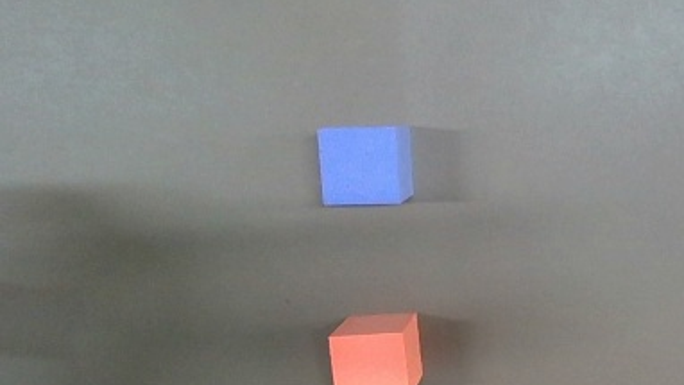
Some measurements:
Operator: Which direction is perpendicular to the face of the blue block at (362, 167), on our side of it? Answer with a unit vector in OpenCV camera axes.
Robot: (-0.28, 0.14, -0.95)
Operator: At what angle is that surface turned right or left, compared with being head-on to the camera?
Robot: 15° left
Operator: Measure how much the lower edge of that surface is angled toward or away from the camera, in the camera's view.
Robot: 6° away from the camera
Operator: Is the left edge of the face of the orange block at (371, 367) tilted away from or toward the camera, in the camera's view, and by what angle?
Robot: 14° away from the camera
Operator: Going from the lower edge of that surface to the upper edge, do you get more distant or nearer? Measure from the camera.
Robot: nearer
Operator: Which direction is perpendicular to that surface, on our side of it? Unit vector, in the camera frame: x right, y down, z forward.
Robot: (-0.28, 0.13, -0.95)
